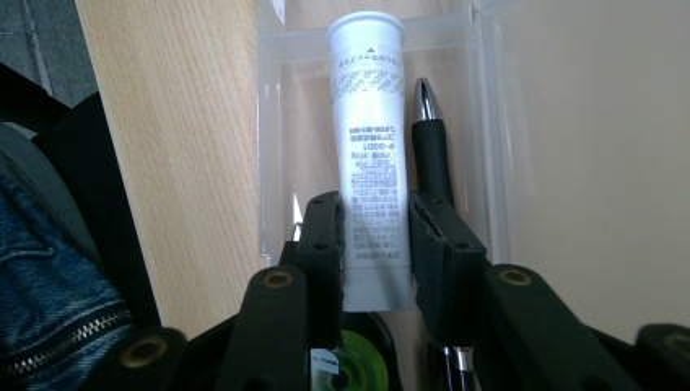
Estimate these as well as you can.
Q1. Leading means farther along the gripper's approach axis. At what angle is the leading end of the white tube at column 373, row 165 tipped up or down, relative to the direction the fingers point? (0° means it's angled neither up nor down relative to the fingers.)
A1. 68° up.

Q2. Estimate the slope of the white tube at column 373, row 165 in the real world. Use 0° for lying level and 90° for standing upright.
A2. 1°.

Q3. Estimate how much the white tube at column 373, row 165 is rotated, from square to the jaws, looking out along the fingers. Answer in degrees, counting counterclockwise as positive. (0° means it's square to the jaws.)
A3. 4

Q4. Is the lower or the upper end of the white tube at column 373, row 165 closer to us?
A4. Lower.

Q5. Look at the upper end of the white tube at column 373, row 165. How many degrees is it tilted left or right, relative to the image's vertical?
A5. 3° left.

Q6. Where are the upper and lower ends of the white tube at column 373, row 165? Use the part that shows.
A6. column 364, row 12 and column 382, row 309

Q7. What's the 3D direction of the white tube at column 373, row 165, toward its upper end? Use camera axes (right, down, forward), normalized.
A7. [-0.05, -1.00, 0.08]

